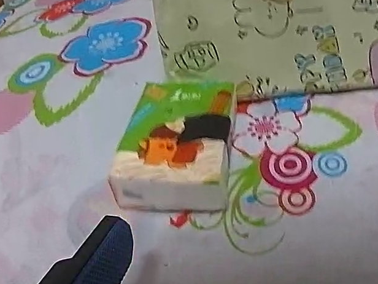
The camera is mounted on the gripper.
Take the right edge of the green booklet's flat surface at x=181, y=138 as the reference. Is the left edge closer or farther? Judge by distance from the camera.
Farther

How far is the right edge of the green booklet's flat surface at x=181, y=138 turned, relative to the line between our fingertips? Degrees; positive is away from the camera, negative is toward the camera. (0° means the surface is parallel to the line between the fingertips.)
-3

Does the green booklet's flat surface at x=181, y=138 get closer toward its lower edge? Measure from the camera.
Yes

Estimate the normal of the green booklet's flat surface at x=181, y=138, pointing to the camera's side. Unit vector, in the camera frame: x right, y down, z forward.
[-0.20, -0.68, -0.71]

